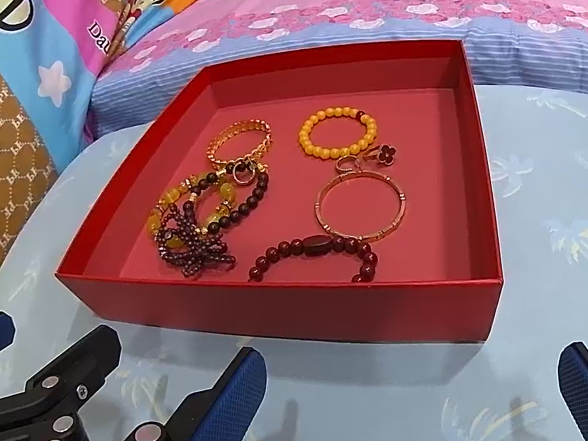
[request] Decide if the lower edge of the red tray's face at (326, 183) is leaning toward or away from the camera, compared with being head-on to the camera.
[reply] Toward.
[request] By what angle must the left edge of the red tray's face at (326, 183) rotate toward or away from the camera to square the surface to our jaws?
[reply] Turn it toward the camera by 3°.
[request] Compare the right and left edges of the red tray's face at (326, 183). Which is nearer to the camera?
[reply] Right.
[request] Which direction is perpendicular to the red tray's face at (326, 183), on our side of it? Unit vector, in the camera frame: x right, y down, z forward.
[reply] [-0.27, -0.68, -0.69]
